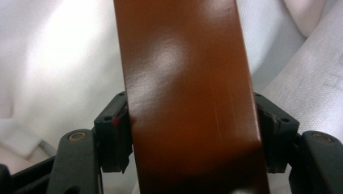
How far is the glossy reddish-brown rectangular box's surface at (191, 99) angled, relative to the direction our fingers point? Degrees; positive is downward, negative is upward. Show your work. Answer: Normal (right, down, forward): [-0.11, 0.00, -0.99]
Fingers: [0.00, -0.30, 0.95]
Result: -17
